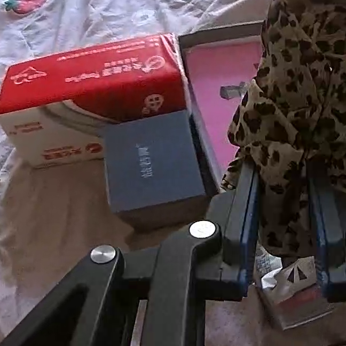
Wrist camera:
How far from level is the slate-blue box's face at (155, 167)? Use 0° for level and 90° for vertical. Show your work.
Normal (right, down, forward): x=-0.17, y=-0.36, z=-0.92
Up: x=-0.11, y=-0.40, z=-0.91
Result: 4 degrees
